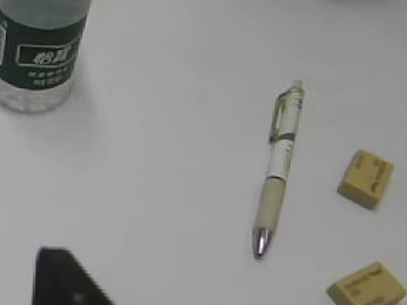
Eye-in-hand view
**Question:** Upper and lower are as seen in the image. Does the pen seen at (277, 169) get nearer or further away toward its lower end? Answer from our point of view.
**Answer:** Nearer.

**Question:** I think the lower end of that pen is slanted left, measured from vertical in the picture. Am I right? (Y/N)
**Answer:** Y

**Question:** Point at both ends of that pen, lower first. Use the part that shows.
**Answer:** (260, 259) and (294, 79)

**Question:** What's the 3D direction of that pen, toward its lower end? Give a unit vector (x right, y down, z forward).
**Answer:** x=-0.20, y=0.72, z=-0.67

